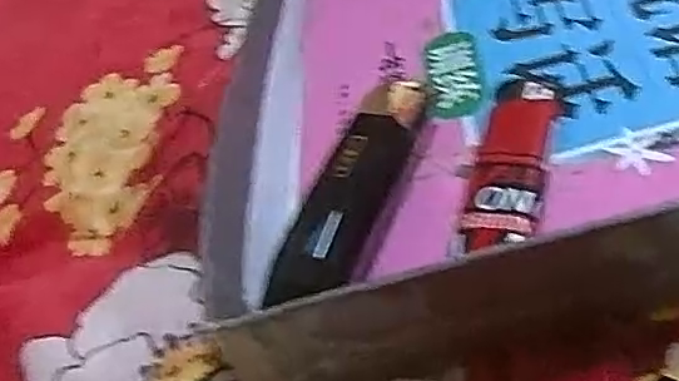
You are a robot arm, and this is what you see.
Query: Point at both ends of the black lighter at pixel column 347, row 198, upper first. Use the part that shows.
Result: column 417, row 81 and column 284, row 320
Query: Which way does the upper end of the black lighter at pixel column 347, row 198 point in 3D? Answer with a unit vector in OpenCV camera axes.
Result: x=0.43, y=-0.72, z=0.54
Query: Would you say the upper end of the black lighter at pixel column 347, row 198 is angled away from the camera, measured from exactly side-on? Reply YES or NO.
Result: YES
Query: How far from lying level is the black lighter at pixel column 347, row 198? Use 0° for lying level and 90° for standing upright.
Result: 1 deg
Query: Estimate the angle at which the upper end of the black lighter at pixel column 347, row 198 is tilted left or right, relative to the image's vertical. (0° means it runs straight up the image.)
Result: 29 deg right
